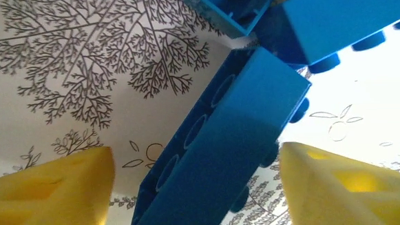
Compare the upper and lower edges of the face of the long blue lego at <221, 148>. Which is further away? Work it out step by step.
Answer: Normal (right, down, forward): [0.07, 0.20, -0.98]
Result: lower
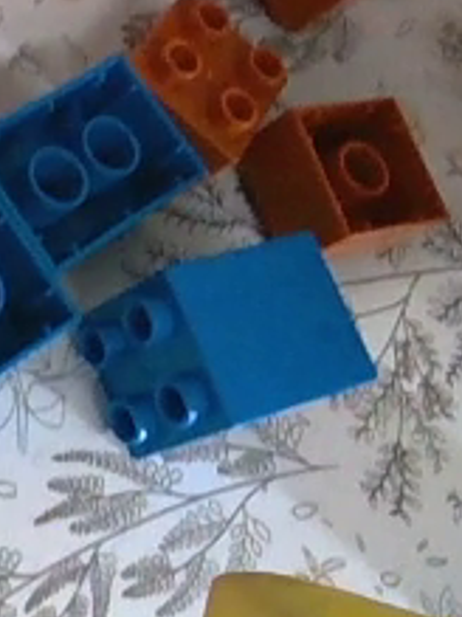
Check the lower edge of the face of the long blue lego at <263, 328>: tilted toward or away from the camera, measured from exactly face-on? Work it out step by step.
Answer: Normal (right, down, forward): [0.61, -0.32, -0.73]
Result: toward
